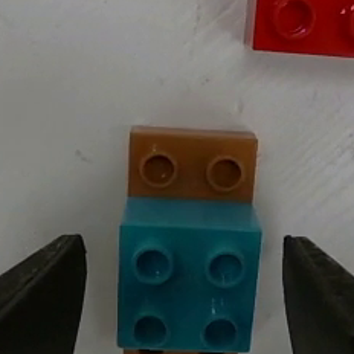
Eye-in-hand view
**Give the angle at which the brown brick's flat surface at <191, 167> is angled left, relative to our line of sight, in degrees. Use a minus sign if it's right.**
0

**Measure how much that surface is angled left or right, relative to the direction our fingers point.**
right by 2°

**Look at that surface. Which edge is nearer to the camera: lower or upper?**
the upper edge

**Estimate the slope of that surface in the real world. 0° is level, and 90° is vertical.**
4°

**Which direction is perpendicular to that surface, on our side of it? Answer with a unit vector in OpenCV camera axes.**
(-0.02, 0.21, -0.98)

